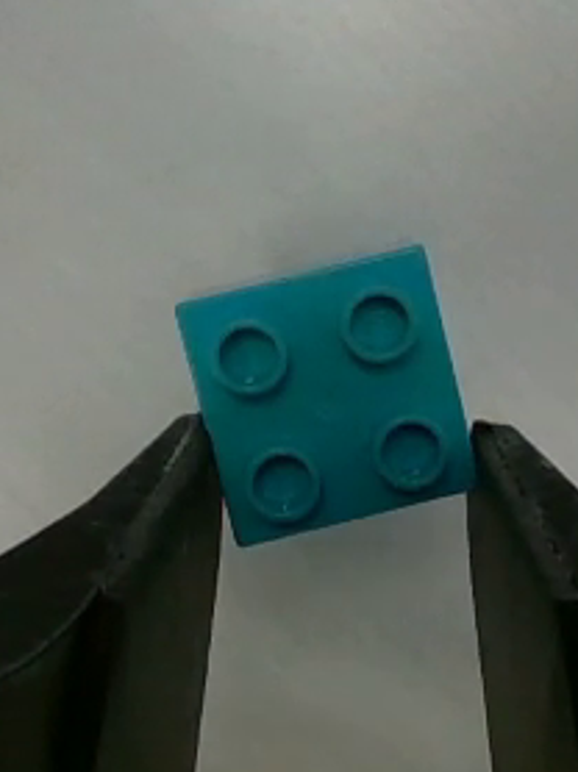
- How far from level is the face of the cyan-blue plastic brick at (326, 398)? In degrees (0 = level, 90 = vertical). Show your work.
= Normal (right, down, forward): (-0.01, 0.07, -1.00)
Up: (0.00, 0.17, -0.99)
Result: 6°.
